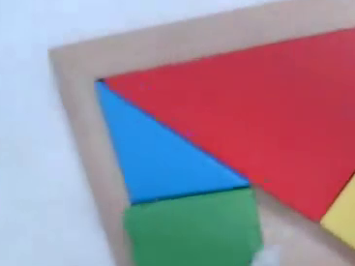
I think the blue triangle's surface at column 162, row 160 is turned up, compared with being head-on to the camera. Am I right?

nope

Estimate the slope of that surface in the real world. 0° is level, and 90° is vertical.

2 degrees

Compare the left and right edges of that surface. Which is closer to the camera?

right

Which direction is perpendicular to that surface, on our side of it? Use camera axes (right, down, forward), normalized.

[-0.28, 0.08, -0.96]

